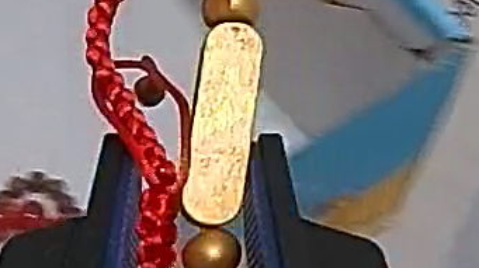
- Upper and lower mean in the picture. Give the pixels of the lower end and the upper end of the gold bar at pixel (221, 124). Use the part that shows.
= (207, 227) and (235, 21)
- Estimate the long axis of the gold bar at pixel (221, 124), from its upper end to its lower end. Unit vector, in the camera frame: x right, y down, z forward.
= [-0.12, 0.94, -0.31]
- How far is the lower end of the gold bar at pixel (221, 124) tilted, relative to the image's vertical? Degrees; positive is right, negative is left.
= -8
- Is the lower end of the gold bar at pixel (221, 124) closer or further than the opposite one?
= closer
